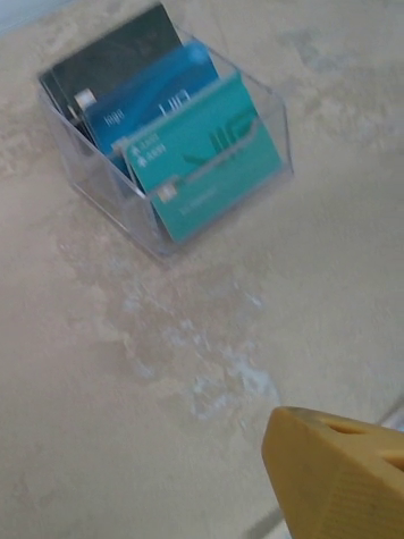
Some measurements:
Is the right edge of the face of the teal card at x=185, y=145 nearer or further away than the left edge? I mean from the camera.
further away
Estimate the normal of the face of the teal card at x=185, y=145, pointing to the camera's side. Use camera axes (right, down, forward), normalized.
x=0.54, y=0.08, z=-0.84
